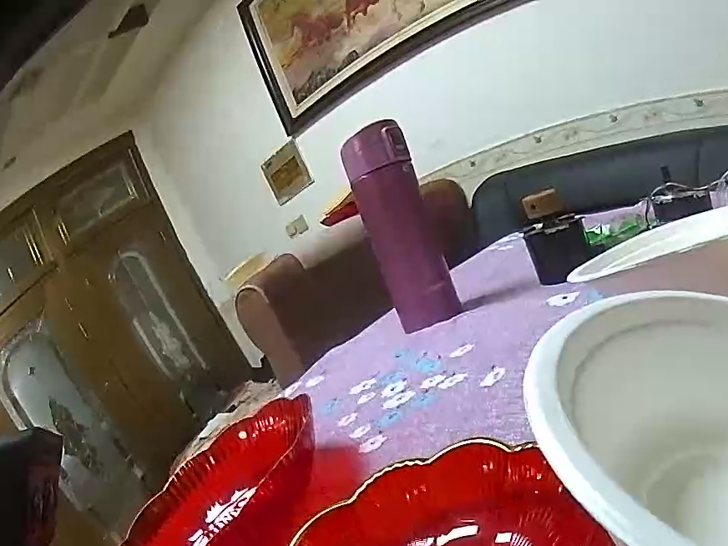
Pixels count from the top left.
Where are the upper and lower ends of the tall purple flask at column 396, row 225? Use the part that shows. column 362, row 127 and column 434, row 324
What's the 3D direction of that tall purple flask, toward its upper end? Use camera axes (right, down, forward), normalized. (-0.40, -0.92, -0.01)
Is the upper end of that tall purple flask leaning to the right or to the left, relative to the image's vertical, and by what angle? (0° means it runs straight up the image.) 20 degrees to the left
